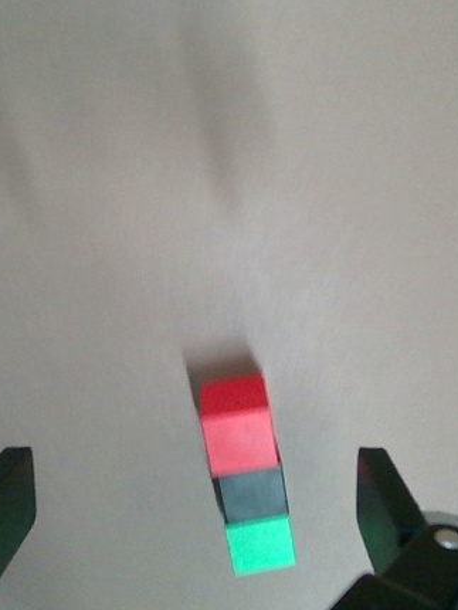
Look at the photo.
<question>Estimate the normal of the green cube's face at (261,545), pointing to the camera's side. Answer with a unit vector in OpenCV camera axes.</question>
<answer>[0.04, 0.26, -0.96]</answer>
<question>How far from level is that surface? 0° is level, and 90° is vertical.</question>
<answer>6°</answer>
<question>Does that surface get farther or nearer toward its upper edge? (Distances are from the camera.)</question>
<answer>nearer</answer>
